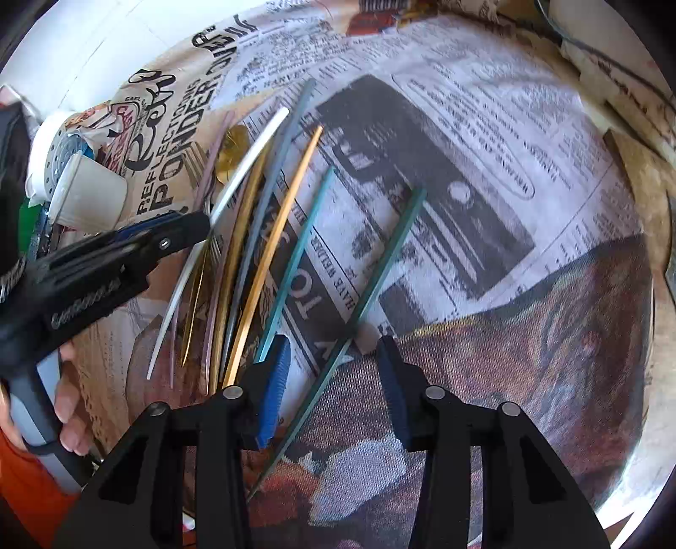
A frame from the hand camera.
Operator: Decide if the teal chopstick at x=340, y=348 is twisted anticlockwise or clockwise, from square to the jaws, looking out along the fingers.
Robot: clockwise
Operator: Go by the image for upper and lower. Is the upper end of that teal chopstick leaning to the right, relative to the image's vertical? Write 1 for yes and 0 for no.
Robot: 1
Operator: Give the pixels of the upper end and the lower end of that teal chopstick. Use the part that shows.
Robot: x=421, y=187 and x=248, y=499
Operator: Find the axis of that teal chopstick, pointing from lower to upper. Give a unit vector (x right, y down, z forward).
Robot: x=0.46, y=-0.89, z=0.03
